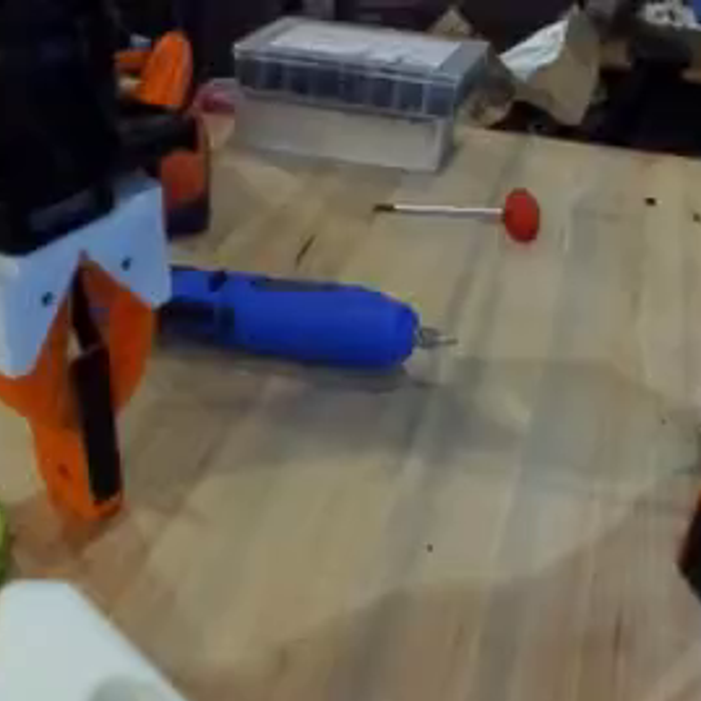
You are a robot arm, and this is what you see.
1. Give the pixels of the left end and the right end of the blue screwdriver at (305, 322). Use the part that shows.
(161, 302) and (452, 342)
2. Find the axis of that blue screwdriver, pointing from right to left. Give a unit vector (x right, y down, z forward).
x=-0.98, y=-0.15, z=0.10
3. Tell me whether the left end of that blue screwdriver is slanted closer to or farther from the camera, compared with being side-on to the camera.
farther
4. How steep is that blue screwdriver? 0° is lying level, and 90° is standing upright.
1°
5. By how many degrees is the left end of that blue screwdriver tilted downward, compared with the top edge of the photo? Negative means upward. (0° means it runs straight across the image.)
-8
